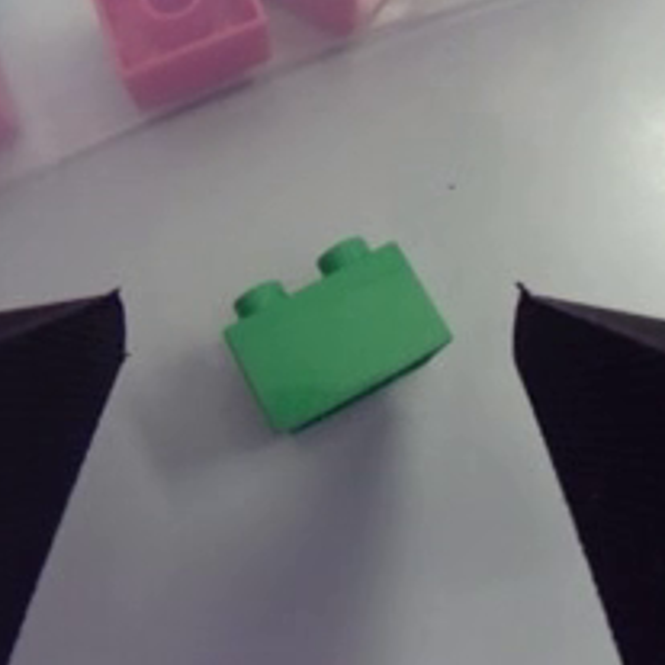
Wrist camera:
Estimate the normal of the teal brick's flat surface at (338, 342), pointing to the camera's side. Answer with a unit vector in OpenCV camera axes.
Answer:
x=0.01, y=-0.15, z=-0.99
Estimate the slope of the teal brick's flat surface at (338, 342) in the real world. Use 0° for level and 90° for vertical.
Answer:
1°
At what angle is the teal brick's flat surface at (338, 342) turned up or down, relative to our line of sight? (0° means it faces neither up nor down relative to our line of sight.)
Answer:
up by 8°
